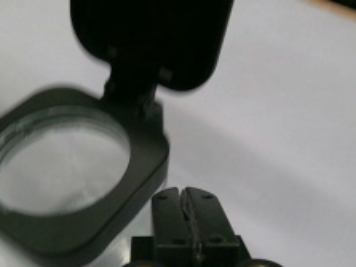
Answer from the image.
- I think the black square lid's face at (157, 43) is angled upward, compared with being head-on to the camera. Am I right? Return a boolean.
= false
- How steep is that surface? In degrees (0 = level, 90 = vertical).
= 70 degrees
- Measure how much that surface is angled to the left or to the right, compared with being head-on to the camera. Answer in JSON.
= {"direction": "left", "degrees": 19}
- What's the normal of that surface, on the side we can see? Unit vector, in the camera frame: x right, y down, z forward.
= x=-0.28, y=0.37, z=-0.89
